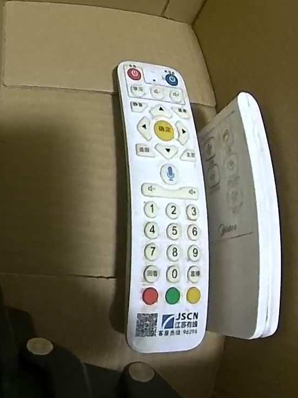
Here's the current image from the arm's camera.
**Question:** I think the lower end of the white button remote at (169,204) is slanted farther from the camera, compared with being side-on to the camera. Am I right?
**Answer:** nope

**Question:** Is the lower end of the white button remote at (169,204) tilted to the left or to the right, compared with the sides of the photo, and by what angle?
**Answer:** to the right by 5°

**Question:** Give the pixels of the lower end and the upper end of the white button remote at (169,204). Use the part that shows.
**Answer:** (167,353) and (143,57)

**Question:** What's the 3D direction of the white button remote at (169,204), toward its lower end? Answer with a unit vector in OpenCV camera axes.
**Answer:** x=0.08, y=0.96, z=-0.26

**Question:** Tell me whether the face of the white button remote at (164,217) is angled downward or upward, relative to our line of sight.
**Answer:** upward

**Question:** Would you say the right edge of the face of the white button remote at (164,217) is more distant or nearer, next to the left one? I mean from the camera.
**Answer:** more distant

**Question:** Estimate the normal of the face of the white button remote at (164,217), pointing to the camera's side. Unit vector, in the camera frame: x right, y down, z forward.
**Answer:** x=0.34, y=-0.27, z=-0.90

